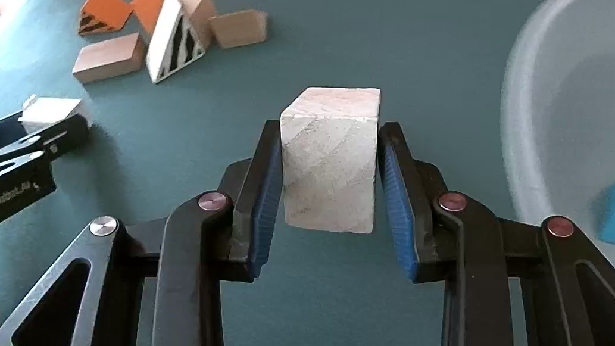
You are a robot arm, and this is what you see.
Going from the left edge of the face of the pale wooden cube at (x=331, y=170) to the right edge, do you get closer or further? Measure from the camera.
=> Closer.
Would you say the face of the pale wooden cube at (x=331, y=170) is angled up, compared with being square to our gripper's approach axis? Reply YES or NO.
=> YES
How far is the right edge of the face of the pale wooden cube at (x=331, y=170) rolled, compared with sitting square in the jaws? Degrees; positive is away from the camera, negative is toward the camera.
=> -10
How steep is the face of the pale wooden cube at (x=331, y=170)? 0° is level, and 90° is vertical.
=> 49 degrees.
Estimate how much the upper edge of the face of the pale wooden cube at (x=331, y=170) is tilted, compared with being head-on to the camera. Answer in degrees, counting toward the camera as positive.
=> 24
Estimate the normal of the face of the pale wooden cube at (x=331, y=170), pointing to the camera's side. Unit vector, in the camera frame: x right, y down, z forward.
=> x=-0.23, y=0.41, z=-0.88
